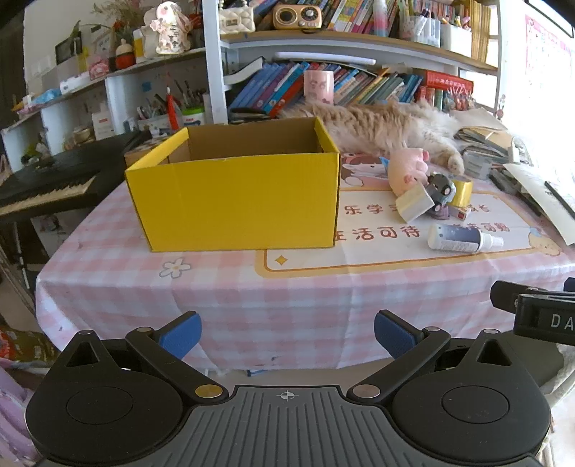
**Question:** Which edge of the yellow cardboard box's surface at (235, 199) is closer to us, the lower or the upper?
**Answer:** the upper edge

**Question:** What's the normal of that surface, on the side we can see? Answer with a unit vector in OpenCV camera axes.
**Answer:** x=0.00, y=0.58, z=-0.81

